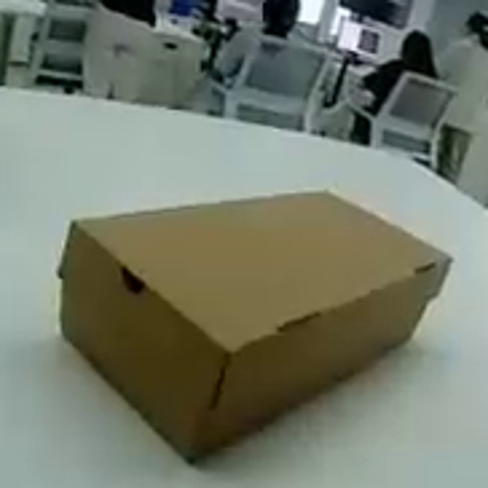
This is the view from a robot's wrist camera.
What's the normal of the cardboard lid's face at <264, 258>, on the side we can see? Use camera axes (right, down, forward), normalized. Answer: (0.25, -0.88, -0.40)
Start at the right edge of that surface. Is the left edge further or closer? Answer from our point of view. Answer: closer
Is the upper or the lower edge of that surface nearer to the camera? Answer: the lower edge
